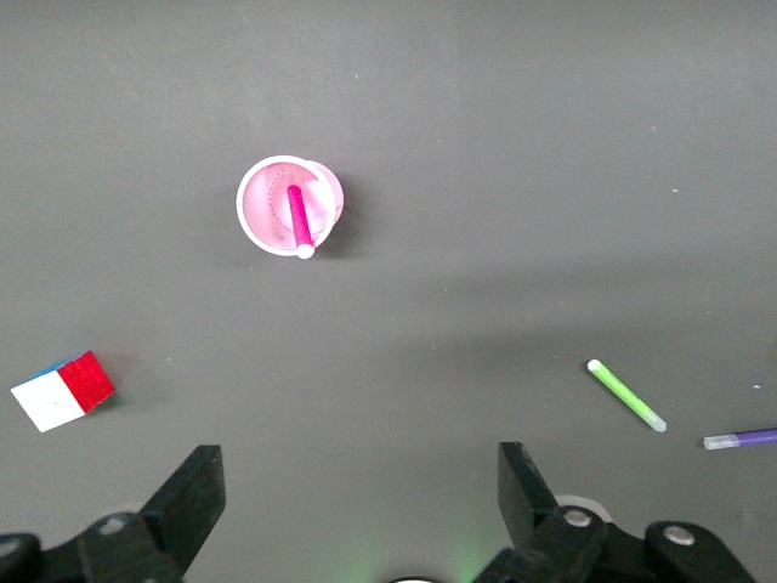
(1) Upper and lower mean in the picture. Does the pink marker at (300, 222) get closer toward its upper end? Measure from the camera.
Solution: No
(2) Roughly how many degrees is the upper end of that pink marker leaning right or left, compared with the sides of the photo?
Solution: 11° left
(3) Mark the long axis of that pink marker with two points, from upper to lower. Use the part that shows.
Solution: (292, 184) and (307, 258)
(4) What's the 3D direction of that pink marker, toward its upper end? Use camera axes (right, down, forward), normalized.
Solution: (-0.24, -0.74, 0.63)
